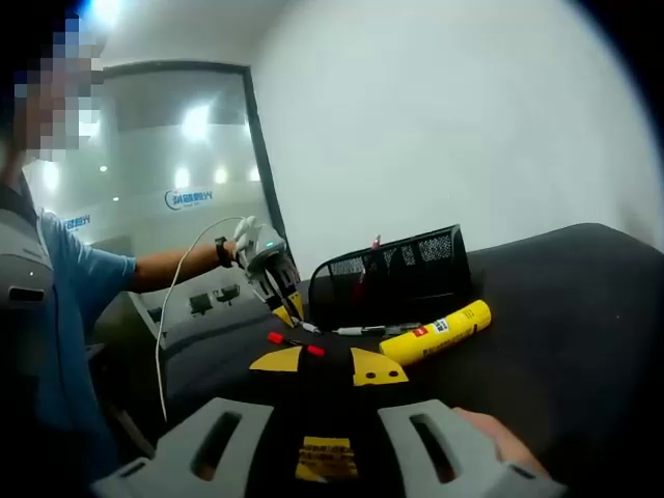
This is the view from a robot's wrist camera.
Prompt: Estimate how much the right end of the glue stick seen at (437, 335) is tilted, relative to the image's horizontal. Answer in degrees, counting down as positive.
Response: -24

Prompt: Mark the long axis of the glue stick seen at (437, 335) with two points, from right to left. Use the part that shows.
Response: (489, 308) and (382, 357)

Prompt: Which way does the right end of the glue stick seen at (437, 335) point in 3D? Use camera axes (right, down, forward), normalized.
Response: x=0.96, y=-0.27, z=0.04

